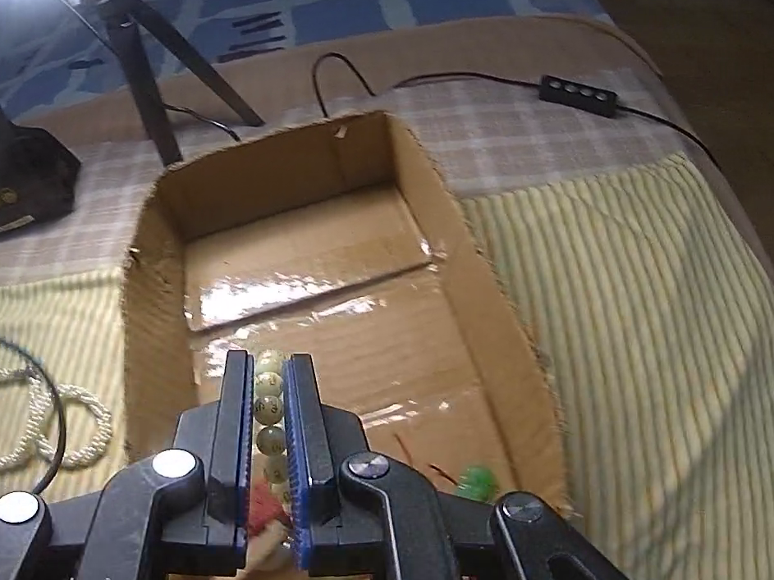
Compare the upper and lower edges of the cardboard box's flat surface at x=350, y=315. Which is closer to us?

lower

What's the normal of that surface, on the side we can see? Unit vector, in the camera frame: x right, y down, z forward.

x=-0.07, y=-0.53, z=-0.84

